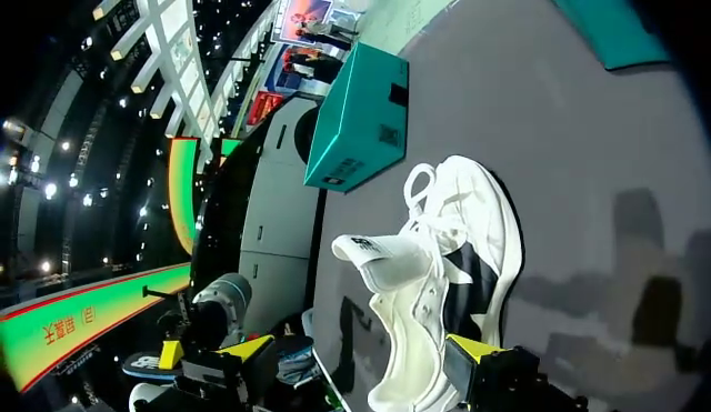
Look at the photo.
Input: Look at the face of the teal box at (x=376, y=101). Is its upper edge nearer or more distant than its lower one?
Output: More distant.
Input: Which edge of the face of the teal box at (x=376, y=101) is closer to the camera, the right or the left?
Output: The left edge.
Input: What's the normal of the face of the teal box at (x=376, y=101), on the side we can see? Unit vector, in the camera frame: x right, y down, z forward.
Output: (0.37, -0.15, -0.91)
